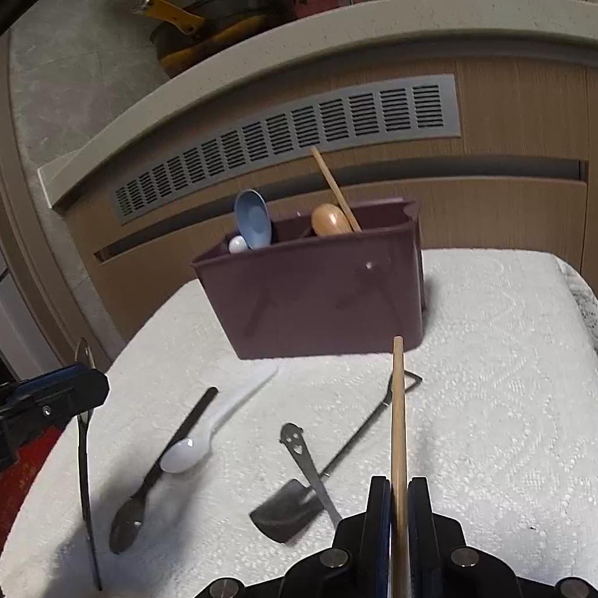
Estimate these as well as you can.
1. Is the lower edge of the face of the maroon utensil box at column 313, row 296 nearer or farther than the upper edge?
farther
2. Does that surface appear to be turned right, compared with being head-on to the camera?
no
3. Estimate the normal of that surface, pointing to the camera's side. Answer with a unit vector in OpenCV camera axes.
(-0.31, 0.52, -0.79)
